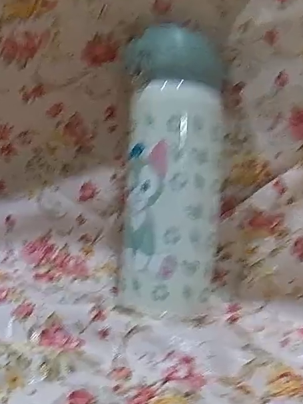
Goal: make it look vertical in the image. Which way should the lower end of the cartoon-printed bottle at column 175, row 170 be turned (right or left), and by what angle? turn it 3° right
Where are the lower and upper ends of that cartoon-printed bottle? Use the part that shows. column 161, row 315 and column 175, row 25
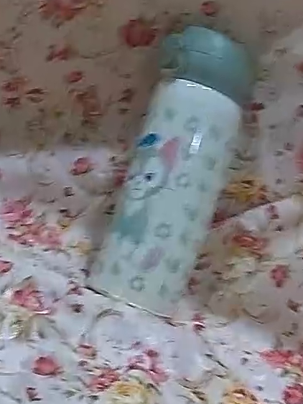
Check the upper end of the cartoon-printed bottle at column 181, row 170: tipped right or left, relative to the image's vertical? right
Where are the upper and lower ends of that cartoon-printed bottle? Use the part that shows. column 219, row 31 and column 131, row 307
